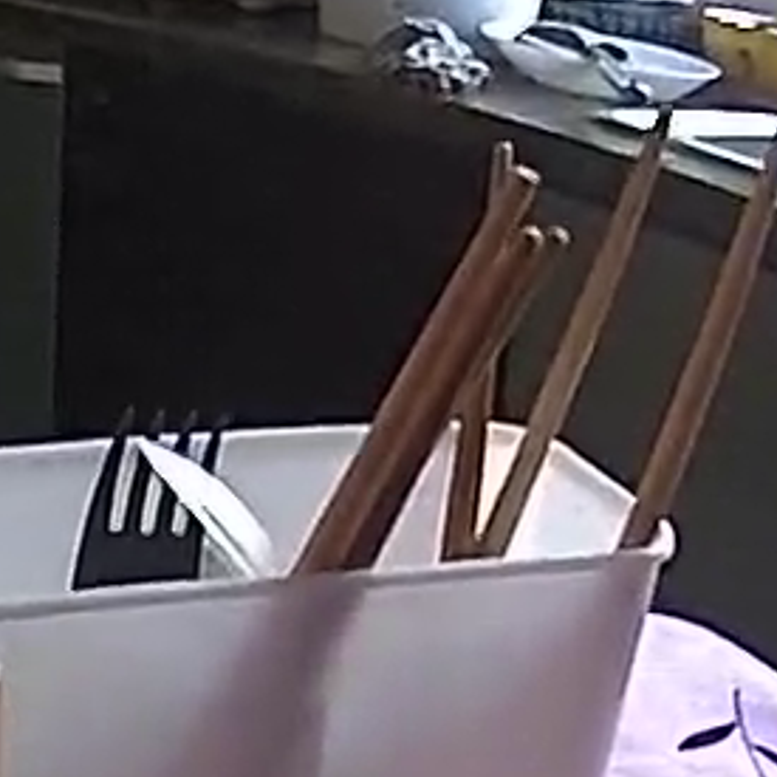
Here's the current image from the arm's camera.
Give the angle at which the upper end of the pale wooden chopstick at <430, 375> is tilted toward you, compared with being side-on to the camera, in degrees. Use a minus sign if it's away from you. 17
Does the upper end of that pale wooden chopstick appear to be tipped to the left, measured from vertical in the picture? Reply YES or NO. NO
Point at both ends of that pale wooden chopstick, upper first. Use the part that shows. <535, 164> and <322, 585>
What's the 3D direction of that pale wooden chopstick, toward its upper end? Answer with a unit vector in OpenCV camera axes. x=0.43, y=-0.85, z=-0.30
